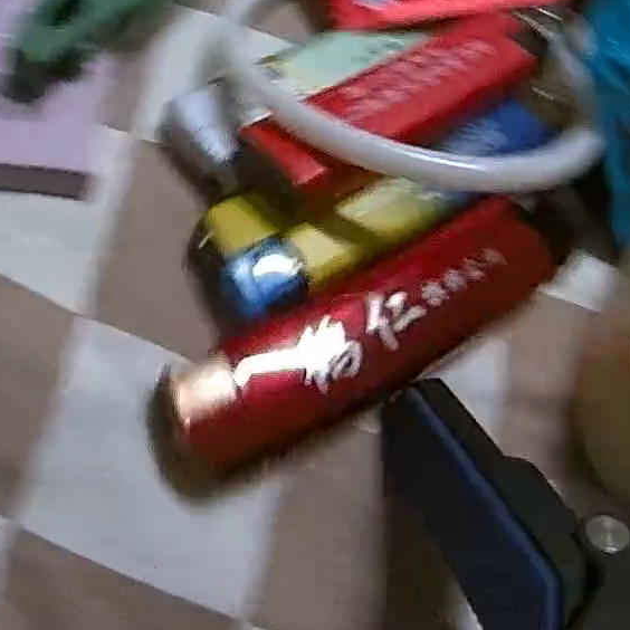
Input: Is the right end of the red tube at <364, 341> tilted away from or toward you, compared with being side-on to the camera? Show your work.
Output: Ends: right <543, 227>; left <175, 439>
Axis, left to right (right, down, forward): x=0.83, y=-0.42, z=0.37
Result: Away.
